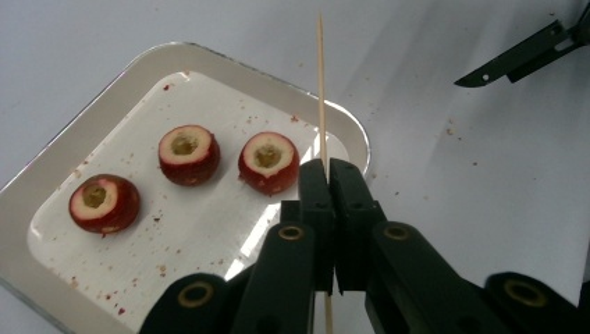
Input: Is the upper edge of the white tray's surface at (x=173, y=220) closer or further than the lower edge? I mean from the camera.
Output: Further.
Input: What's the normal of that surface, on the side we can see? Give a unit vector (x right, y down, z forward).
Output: (-0.01, -0.42, -0.91)
